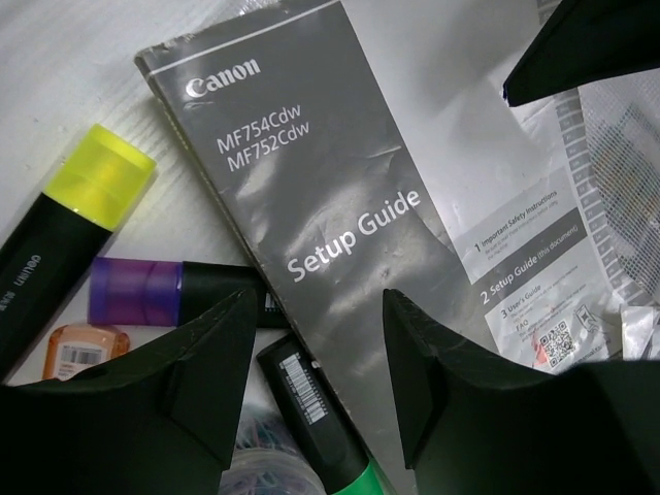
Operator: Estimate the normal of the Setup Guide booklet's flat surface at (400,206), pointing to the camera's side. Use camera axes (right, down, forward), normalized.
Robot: (0.35, 0.06, -0.94)
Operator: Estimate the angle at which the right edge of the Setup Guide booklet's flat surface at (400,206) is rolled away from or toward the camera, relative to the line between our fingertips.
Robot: away from the camera by 21°
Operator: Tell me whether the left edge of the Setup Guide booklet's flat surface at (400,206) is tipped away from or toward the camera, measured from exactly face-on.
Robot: toward the camera
